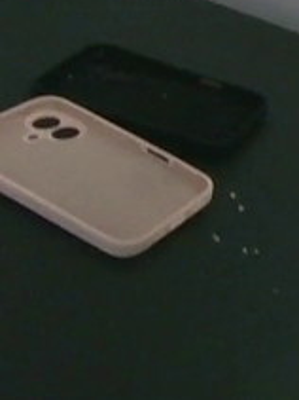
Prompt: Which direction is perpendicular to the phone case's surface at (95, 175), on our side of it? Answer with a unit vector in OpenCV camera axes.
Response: (0.03, -0.73, -0.69)

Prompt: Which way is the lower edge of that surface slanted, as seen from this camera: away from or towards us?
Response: Towards

